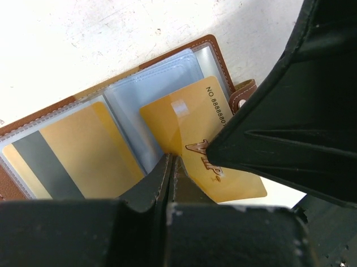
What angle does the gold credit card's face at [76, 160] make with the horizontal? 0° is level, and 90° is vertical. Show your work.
Normal (right, down, forward): (0.46, 0.04, -0.89)
Up: (0.35, 0.13, -0.93)
Result: 9 degrees
